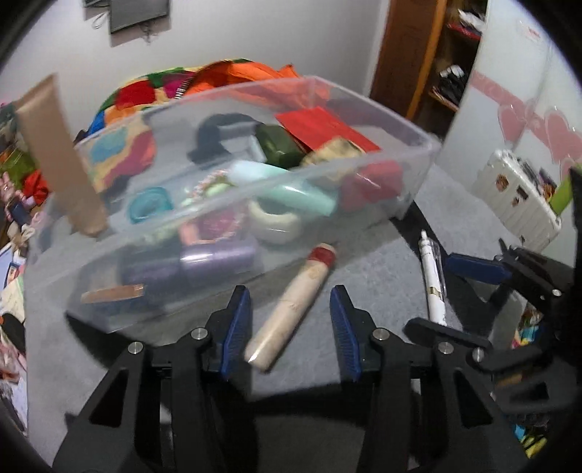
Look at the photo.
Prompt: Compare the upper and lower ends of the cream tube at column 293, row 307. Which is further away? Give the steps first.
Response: Ends: lower column 253, row 367; upper column 331, row 245
Axis, upper to lower (right, down, forward): (-0.50, 0.67, -0.55)
Result: the upper end

